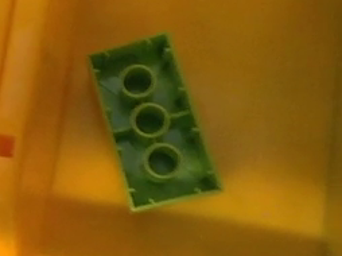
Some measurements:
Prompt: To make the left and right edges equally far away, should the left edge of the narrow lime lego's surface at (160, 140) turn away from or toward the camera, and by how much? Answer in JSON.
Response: {"turn": "away", "degrees": 9}

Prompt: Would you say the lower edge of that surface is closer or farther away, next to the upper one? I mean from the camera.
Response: closer

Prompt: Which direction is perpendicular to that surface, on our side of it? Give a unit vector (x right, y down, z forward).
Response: (0.17, -0.23, -0.96)

